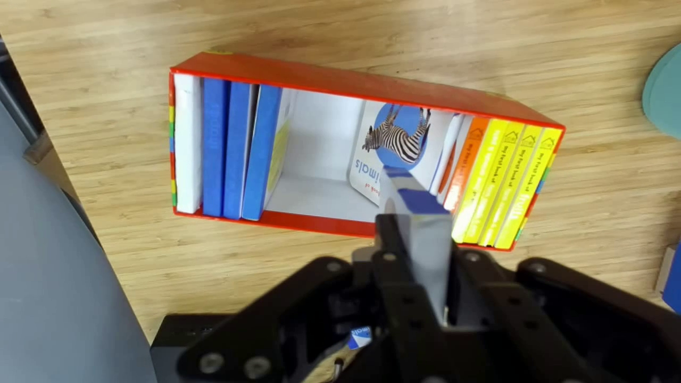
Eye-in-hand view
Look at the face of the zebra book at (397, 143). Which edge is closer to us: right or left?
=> The right edge
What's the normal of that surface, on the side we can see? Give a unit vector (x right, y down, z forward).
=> (-0.80, 0.13, -0.58)
